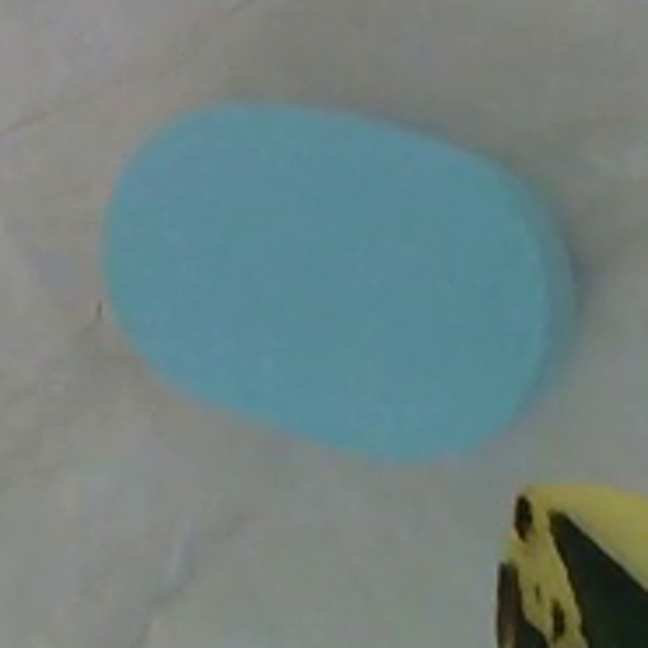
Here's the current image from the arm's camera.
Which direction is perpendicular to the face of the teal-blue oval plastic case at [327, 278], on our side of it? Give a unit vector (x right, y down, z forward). [-0.35, 0.06, -0.93]
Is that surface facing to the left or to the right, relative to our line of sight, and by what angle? to the left by 20 degrees
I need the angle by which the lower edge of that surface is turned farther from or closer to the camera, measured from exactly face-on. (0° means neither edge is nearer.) farther from the camera by 2 degrees
